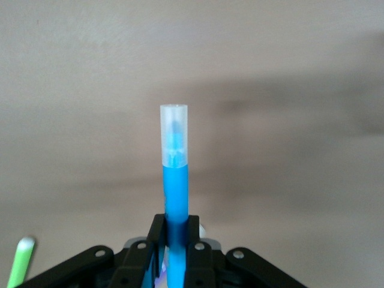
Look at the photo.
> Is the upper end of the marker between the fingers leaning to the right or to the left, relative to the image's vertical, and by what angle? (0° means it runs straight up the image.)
2° left.
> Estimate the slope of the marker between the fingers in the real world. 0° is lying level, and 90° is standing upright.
6°.
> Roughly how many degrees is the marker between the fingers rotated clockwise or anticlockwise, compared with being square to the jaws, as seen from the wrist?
0°.
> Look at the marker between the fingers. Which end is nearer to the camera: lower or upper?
Upper.
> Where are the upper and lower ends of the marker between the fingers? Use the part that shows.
173,104 and 179,287
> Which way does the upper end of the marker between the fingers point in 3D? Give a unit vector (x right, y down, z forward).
x=-0.01, y=-0.98, z=-0.22
